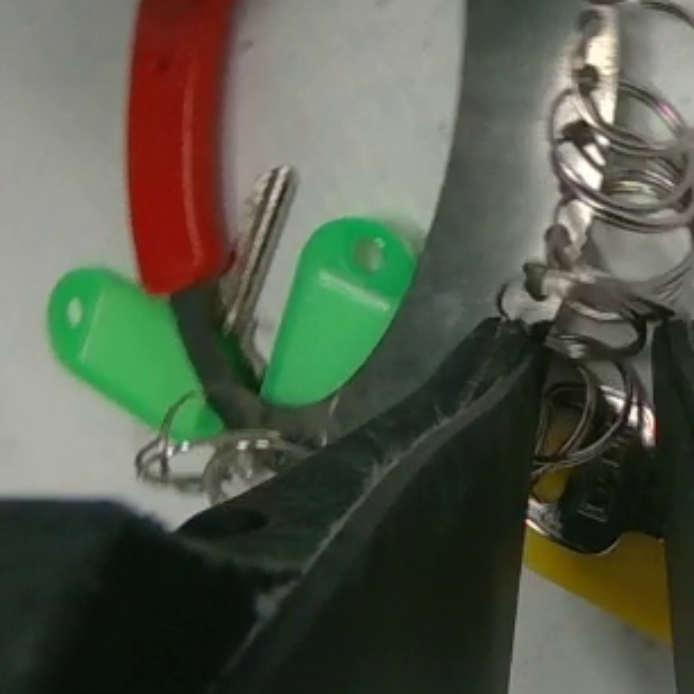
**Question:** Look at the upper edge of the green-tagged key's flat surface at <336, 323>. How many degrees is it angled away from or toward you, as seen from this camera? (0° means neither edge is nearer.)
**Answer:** 6 deg toward

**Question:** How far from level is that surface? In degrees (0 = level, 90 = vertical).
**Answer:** 2 deg

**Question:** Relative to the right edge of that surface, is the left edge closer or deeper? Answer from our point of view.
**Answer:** deeper

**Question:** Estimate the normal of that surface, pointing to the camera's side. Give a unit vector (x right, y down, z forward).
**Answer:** (-0.57, 0.10, -0.82)

